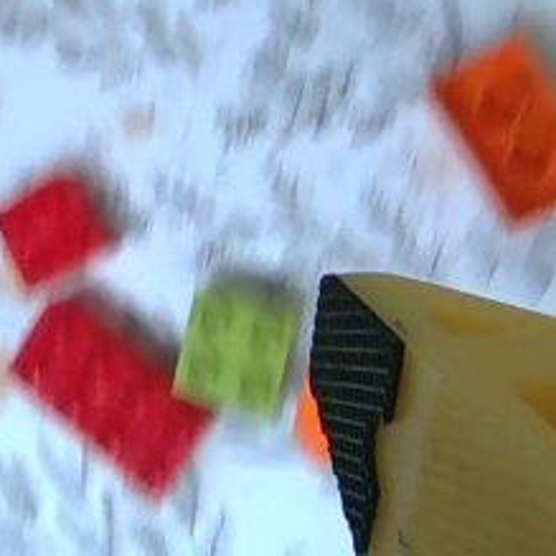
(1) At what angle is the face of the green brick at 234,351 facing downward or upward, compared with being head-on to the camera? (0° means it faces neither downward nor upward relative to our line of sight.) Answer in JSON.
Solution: {"direction": "down", "degrees": 5}
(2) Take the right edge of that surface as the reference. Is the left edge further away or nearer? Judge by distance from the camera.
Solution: further away
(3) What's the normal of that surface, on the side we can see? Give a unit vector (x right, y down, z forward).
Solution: x=-0.11, y=0.02, z=-0.99
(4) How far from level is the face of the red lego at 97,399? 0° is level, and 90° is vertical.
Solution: 3°
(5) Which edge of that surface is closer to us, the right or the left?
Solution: the right edge
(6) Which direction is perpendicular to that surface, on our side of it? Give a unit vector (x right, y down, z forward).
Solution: x=-0.11, y=0.04, z=-0.99
